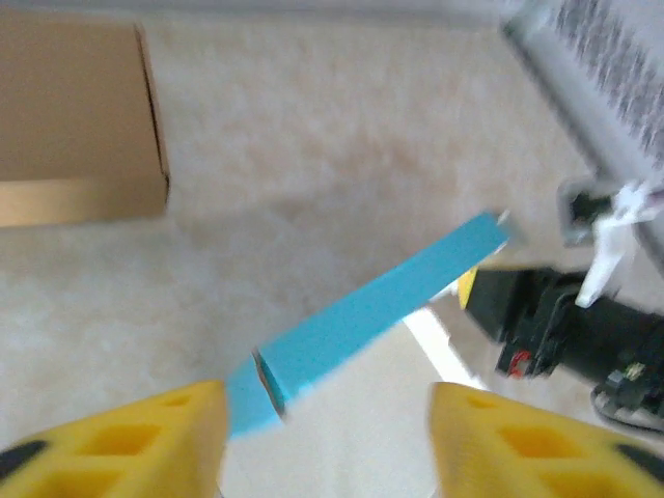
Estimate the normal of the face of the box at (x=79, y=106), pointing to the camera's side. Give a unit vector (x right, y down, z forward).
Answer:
[0.38, -0.41, -0.83]
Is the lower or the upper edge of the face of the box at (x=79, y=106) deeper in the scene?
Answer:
The upper edge
